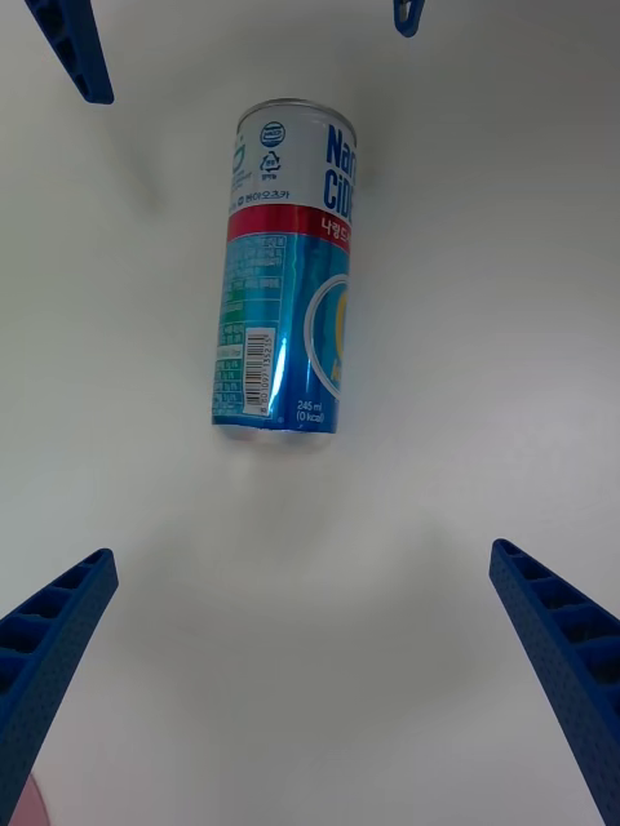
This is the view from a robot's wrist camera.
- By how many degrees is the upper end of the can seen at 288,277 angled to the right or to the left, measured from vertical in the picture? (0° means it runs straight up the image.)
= 3 degrees to the right
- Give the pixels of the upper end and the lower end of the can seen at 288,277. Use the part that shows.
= 298,99 and 280,431
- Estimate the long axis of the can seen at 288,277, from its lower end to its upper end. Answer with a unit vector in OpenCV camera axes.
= [0.05, -1.00, 0.03]
